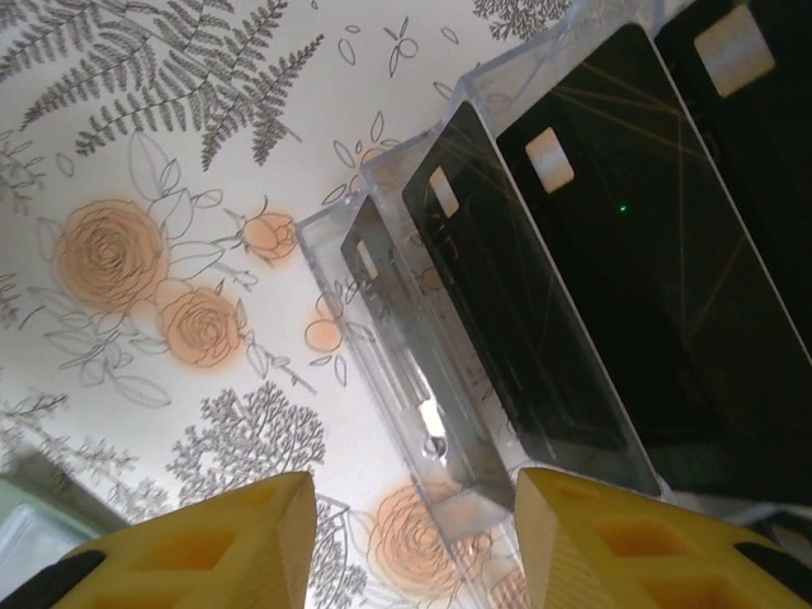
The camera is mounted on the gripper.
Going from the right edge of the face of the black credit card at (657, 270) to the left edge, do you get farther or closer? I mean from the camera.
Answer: Farther.
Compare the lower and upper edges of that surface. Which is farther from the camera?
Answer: Lower.
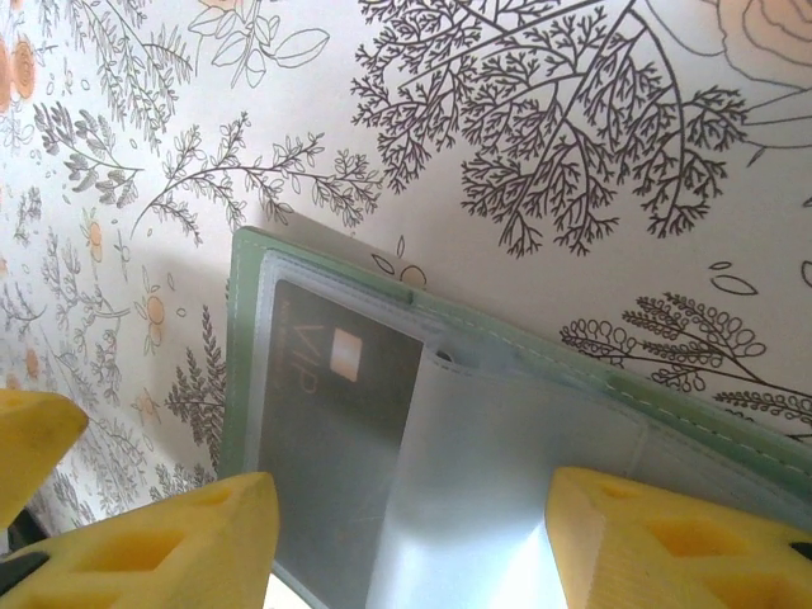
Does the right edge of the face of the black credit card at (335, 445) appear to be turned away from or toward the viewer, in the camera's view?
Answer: Toward.
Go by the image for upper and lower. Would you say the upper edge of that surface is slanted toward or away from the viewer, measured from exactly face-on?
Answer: Toward.
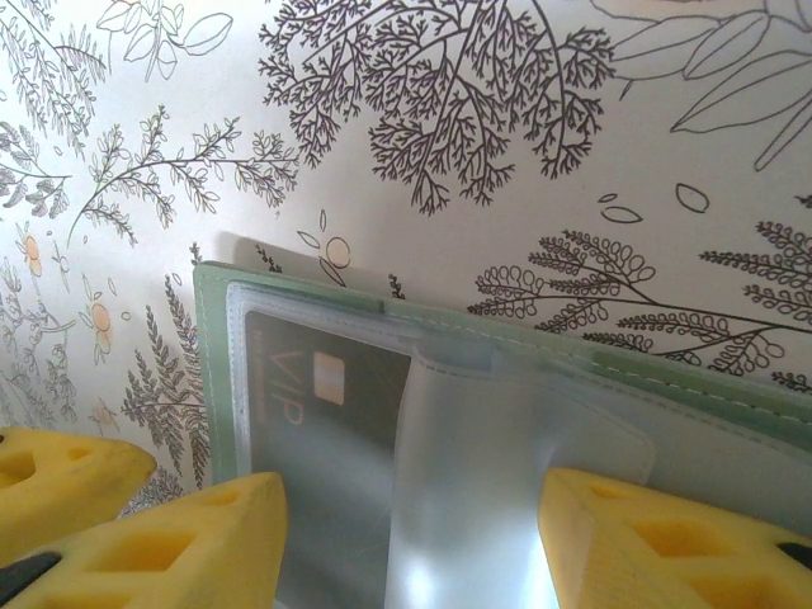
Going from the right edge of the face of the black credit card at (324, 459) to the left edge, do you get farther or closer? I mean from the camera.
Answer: Farther.
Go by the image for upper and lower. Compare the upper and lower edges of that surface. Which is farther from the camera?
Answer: Lower.
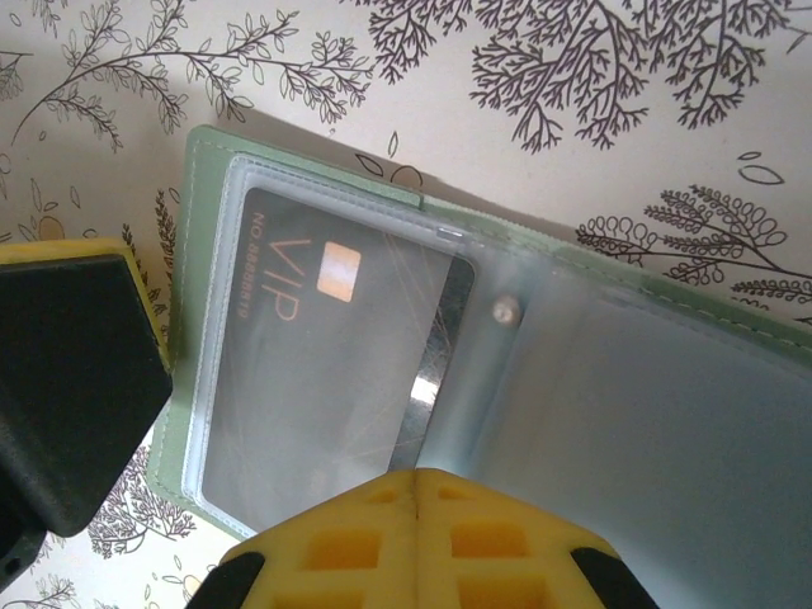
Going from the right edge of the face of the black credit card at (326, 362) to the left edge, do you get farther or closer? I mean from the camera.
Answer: Farther.
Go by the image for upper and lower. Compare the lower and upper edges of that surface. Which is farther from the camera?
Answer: Lower.
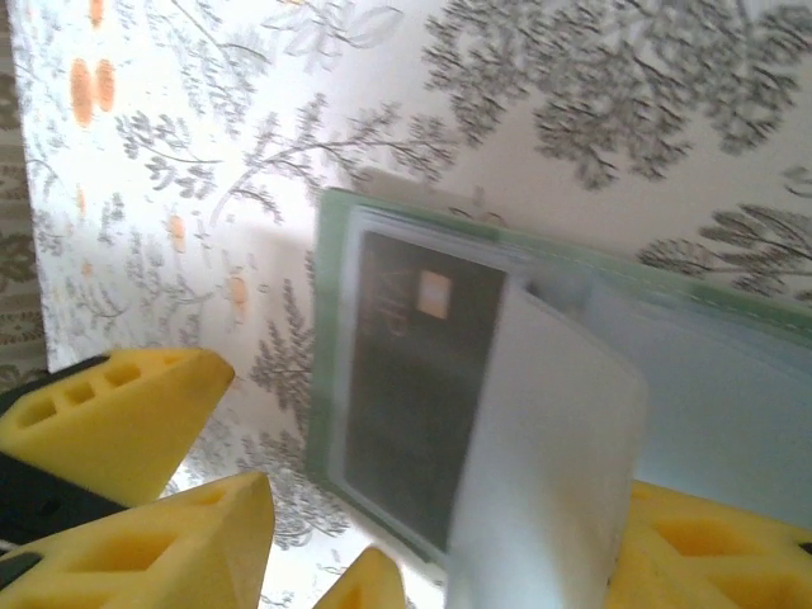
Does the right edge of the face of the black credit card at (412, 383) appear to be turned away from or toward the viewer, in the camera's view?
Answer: Toward.
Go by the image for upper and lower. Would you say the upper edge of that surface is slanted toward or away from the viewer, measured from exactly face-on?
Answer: Toward.
